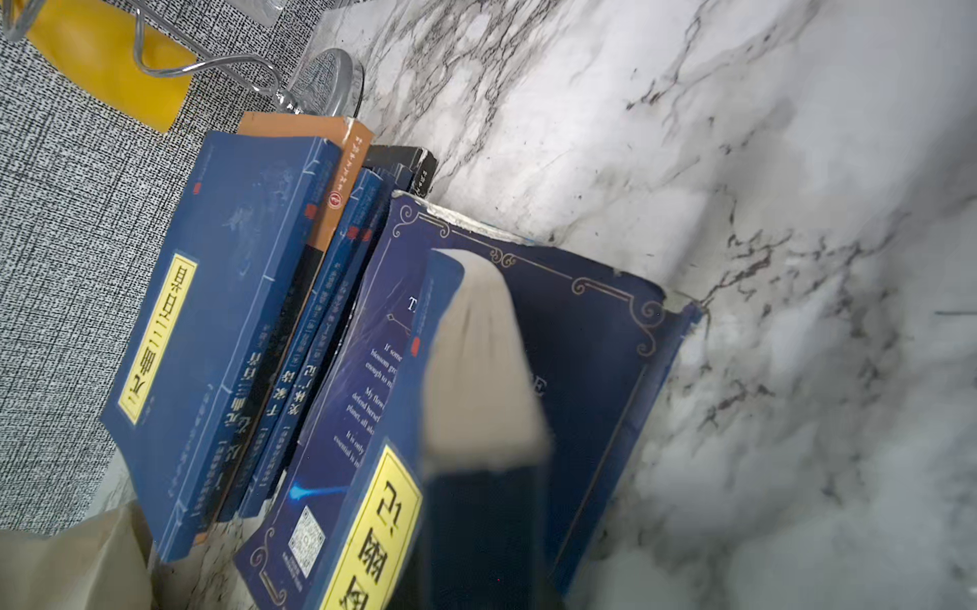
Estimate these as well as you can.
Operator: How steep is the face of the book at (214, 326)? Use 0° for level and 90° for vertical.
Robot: 9°.
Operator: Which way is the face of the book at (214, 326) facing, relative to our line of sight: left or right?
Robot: Left.
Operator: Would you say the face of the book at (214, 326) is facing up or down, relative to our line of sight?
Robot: Up.
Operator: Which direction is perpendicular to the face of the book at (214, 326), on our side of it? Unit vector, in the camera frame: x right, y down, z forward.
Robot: x=-0.44, y=-0.22, z=-0.87
